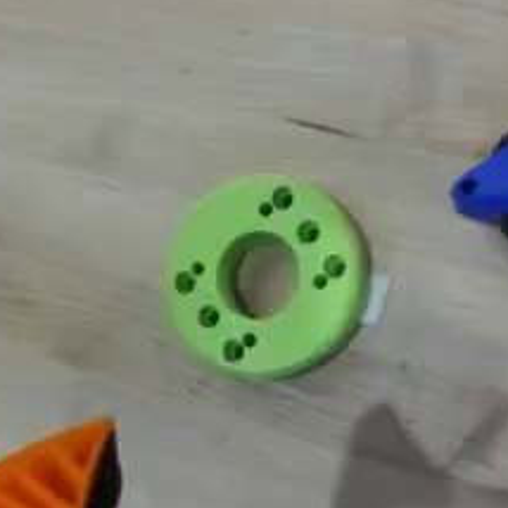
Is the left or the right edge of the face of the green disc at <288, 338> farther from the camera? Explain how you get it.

Normal (right, down, forward): [-0.34, -0.17, -0.92]
Result: left

